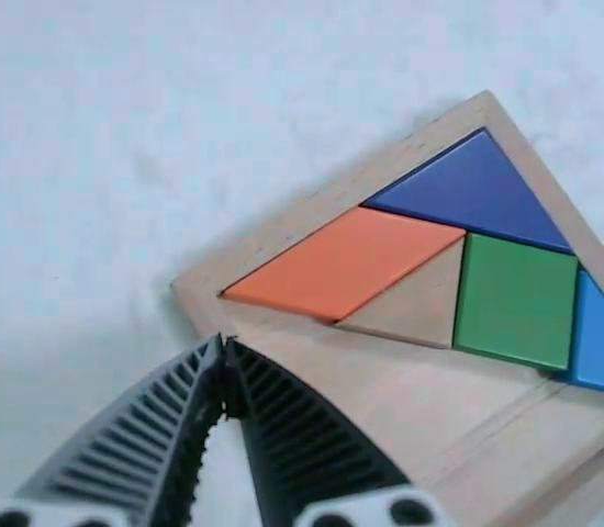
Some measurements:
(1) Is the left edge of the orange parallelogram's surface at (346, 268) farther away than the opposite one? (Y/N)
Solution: N
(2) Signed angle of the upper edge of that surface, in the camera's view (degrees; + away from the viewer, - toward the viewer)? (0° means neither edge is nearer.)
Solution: 10
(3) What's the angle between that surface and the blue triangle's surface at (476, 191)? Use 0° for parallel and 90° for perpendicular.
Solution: 1 degree
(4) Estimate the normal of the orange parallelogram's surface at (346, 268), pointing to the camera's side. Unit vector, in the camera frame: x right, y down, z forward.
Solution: (0.16, -0.18, -0.97)
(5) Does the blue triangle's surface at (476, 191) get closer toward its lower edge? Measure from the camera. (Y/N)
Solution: Y
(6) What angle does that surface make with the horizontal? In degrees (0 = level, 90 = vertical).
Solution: 1 degree
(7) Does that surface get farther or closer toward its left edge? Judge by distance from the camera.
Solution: Closer
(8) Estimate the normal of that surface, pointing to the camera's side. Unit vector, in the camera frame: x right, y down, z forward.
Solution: (0.17, -0.20, -0.97)
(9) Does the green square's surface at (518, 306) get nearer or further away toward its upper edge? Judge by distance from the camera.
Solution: Further away
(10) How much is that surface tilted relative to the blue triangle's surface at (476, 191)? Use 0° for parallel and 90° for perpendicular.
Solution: 0 degrees
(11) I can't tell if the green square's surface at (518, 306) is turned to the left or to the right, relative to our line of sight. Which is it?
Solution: To the right
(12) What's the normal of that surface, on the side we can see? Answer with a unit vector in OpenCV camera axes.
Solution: (0.17, -0.19, -0.97)
